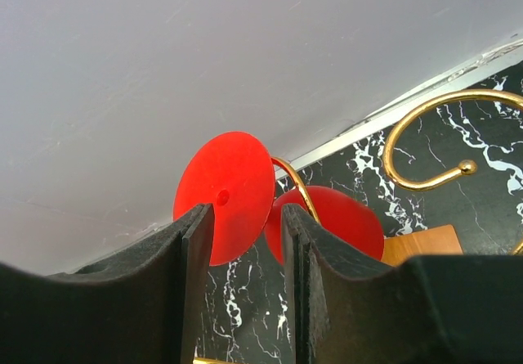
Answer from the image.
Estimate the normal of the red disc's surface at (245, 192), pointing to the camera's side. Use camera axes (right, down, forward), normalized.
(-0.58, -0.26, -0.77)

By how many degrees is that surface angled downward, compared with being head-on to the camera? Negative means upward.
-18

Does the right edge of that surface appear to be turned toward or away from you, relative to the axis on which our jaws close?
toward

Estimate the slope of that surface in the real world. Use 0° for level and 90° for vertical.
6 deg

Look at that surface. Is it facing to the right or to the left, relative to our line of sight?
left

